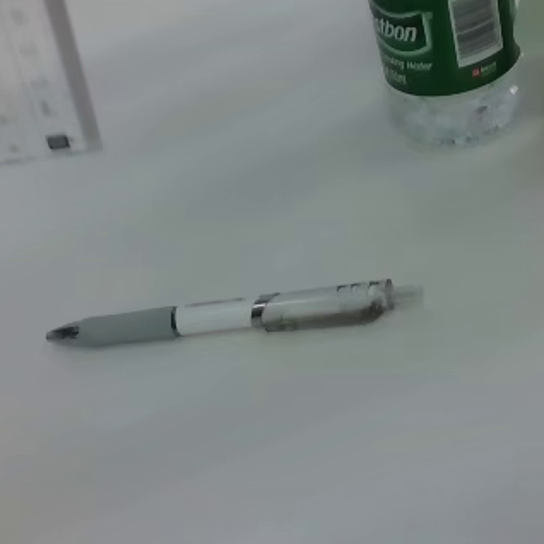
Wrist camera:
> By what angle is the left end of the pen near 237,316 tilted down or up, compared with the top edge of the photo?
Down by 6°.
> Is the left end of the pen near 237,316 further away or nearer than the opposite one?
Further away.
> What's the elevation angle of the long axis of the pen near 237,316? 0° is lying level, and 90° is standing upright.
0°.
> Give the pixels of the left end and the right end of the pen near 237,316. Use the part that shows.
46,336 and 422,298
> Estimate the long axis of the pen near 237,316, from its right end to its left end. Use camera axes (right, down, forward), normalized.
x=-0.96, y=0.10, z=0.27
